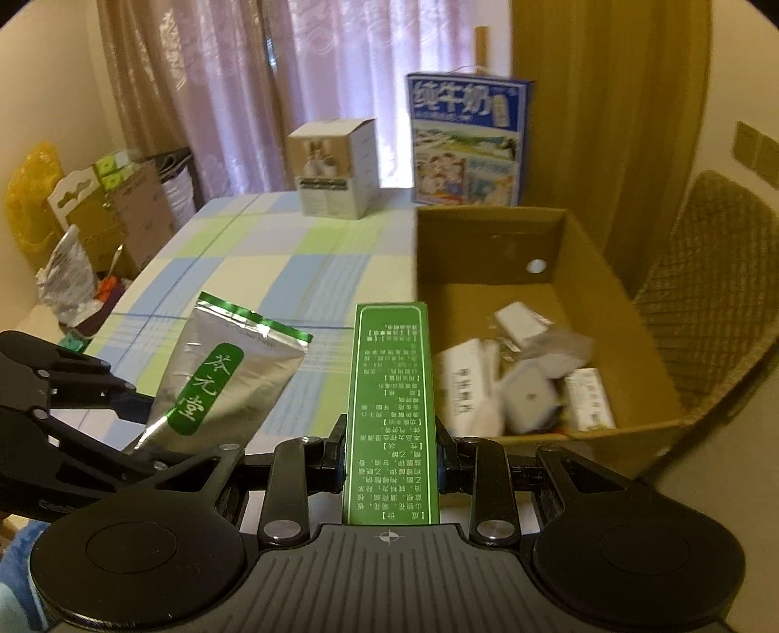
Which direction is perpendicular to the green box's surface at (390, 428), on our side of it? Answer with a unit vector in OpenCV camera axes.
x=-0.05, y=-0.70, z=-0.71
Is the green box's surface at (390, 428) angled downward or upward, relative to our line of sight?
up
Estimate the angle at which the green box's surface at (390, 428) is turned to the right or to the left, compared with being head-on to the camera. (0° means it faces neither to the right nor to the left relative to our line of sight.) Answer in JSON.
{"direction": "left", "degrees": 3}
